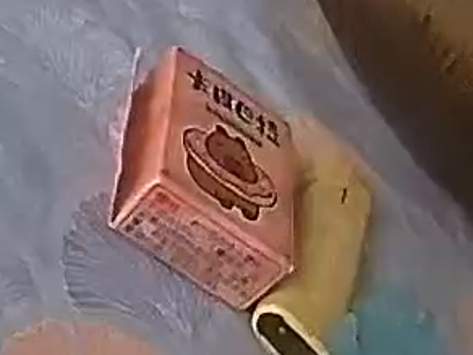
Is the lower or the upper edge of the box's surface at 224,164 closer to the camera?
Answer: lower
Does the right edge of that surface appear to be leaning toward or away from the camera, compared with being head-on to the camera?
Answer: away
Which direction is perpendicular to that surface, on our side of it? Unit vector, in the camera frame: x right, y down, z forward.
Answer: [0.63, -0.60, -0.49]
